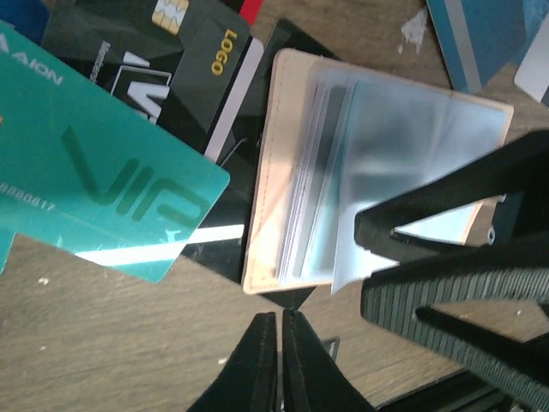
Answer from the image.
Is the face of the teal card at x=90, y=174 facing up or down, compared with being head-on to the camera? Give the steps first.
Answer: Normal (right, down, forward): x=0.42, y=0.35, z=-0.83
Result: down
